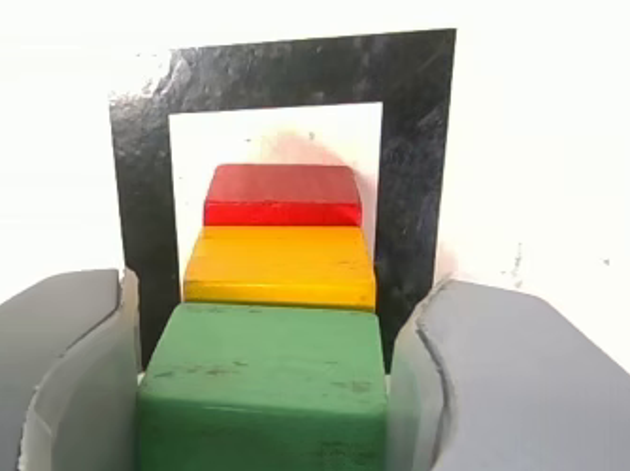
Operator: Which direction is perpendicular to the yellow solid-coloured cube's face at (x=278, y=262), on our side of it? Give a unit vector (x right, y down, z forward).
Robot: [0.04, -0.95, -0.32]
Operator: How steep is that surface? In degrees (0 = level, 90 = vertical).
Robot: 90°
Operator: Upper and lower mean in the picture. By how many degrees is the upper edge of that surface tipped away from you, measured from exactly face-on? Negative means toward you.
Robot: 69
